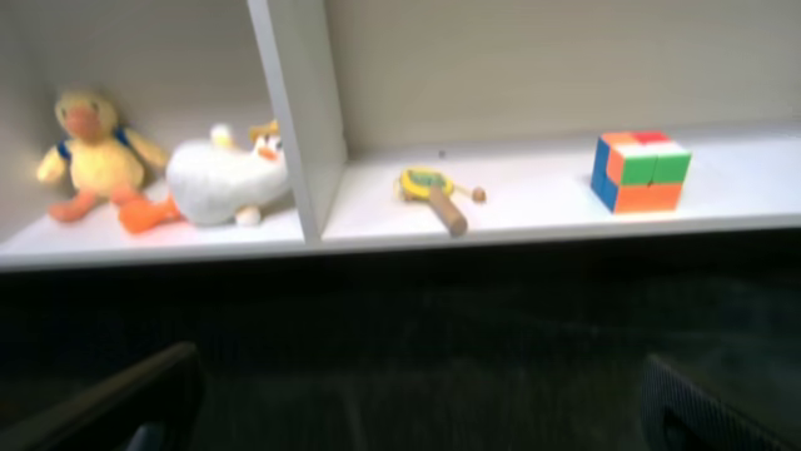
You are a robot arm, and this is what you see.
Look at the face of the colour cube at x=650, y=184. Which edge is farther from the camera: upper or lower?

the lower edge

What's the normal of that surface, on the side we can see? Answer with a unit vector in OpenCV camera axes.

x=-0.08, y=0.53, z=-0.84

